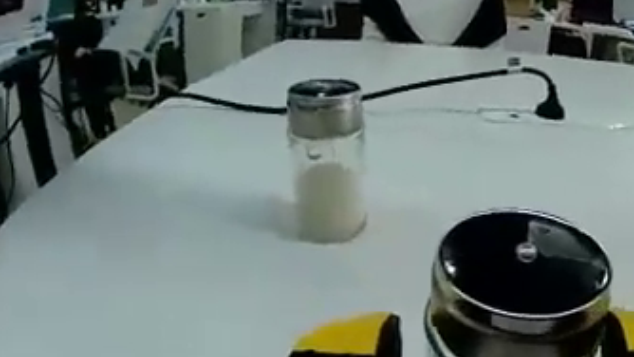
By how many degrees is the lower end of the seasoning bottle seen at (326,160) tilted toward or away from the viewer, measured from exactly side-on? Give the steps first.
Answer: Ends: lower (335,242); upper (323,78)
Axis, upper to lower (right, down, forward): x=0.08, y=0.91, z=0.41
Result: away by 23°
